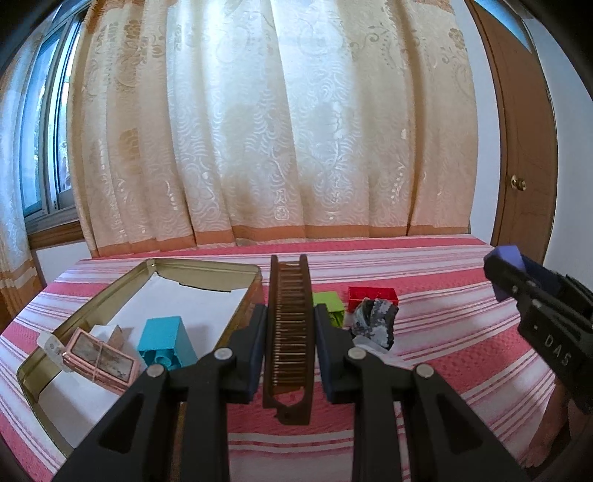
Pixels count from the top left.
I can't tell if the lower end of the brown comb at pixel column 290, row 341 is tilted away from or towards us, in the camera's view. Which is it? Towards
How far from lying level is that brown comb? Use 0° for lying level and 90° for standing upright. 22°
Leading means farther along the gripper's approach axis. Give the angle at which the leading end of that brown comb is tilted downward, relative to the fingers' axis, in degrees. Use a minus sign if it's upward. -31
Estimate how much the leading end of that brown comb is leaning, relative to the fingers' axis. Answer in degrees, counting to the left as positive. -2
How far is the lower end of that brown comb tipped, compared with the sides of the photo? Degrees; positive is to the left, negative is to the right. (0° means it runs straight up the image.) 1
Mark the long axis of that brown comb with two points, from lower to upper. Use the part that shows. column 288, row 425 and column 292, row 254
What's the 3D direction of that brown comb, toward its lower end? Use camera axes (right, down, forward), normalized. (0.00, 0.68, -0.73)
